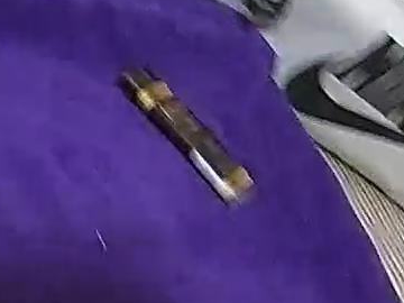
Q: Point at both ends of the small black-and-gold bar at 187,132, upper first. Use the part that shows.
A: 127,70 and 245,198
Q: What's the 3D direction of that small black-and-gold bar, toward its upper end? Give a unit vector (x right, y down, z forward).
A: (-0.68, -0.71, 0.19)
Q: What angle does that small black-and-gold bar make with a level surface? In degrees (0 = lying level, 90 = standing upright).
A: 0°.
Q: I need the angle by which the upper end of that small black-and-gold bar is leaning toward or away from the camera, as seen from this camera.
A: Away by 13°.
